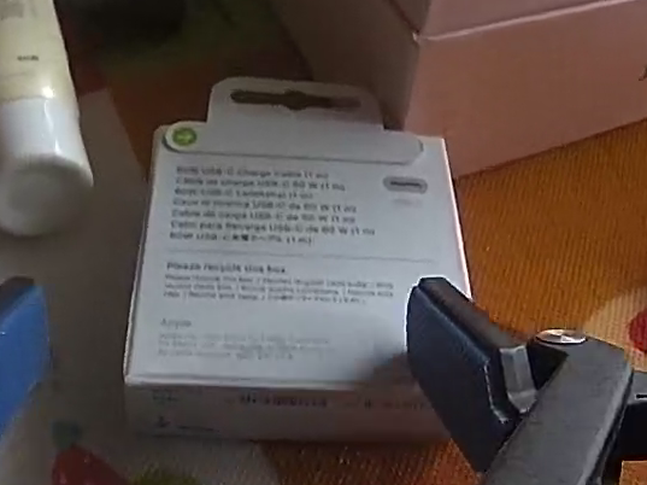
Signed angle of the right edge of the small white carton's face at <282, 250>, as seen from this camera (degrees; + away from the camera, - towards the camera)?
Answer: 4
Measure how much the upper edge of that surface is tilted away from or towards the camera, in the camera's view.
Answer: 37 degrees away from the camera
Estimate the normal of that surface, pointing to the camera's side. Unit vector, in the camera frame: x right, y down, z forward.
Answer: [0.09, -0.61, -0.79]
